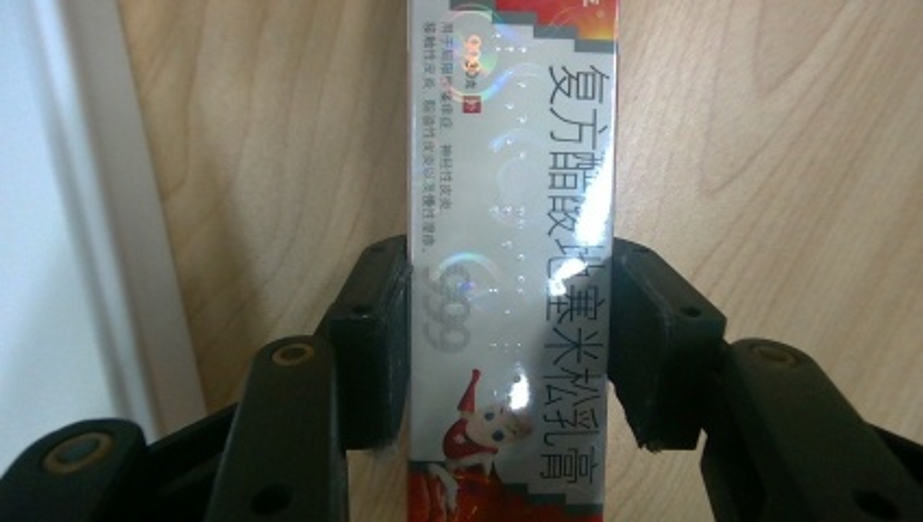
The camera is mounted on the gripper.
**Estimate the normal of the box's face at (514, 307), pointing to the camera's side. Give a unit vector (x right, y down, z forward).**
(-0.01, 0.06, -1.00)

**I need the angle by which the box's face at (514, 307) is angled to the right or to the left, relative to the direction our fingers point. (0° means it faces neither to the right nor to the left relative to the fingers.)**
1 degree to the left

